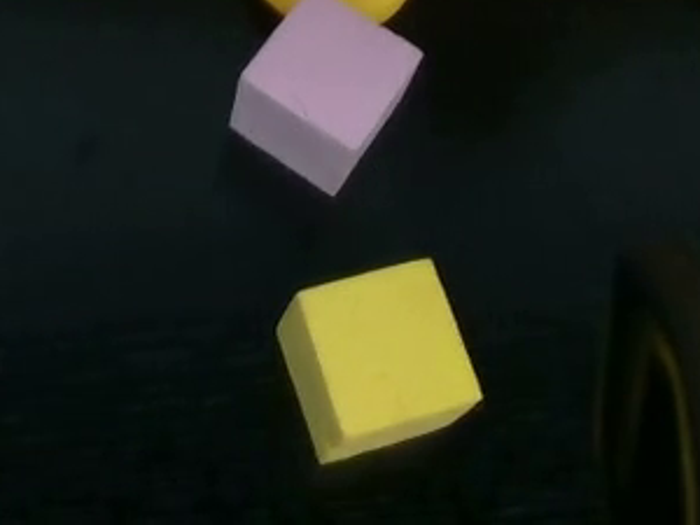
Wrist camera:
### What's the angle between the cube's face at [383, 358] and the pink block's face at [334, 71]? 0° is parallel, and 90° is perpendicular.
3 degrees

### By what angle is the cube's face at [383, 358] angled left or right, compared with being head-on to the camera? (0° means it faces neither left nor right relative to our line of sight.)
14 degrees right

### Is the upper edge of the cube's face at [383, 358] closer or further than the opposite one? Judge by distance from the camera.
Further

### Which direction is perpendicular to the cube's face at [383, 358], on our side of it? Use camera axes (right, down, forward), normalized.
x=0.21, y=-0.29, z=-0.93

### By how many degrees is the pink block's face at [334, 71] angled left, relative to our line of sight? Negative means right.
-10

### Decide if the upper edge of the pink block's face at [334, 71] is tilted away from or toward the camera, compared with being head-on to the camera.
Away from the camera

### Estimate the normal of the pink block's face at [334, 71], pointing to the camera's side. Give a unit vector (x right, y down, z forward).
x=0.17, y=-0.31, z=-0.94

